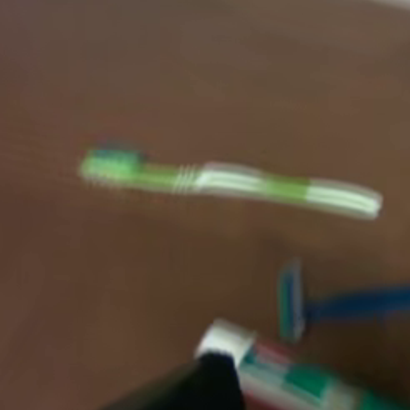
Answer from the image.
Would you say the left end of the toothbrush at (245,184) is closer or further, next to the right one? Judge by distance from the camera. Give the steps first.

Ends: left (80,166); right (381,200)
Axis, right to left (right, down, forward): x=-0.96, y=-0.12, z=0.24
Result: further

